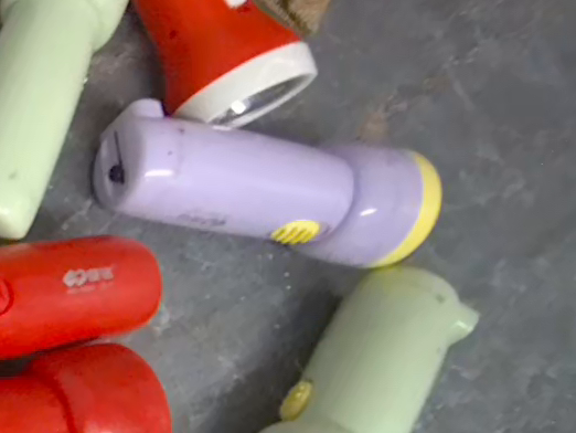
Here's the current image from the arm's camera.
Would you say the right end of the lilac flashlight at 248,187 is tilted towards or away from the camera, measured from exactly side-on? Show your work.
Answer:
Ends: right 434,224; left 95,156
Axis, left to right (right, down, forward): x=0.73, y=0.20, z=0.66
Result: away from the camera
